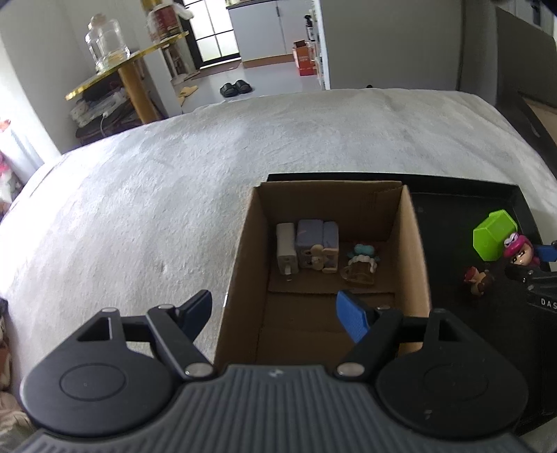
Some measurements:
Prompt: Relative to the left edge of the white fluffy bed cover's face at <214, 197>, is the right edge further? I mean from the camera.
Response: no

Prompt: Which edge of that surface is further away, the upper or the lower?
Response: the upper edge

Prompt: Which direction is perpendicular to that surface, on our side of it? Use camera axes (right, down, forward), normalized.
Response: x=-0.17, y=-0.64, z=-0.75

